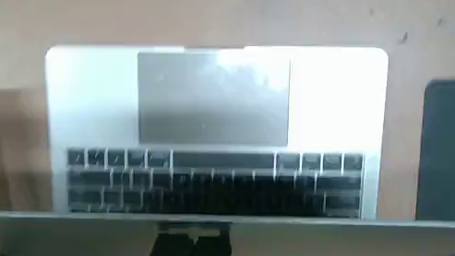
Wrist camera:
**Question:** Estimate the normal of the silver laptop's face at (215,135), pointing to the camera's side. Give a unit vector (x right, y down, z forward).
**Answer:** (-0.01, 0.10, -1.00)

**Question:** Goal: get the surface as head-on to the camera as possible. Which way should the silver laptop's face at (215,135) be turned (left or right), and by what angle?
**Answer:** Turn it 3° right

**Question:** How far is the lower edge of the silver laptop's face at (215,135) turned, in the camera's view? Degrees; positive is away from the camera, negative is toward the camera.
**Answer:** 7

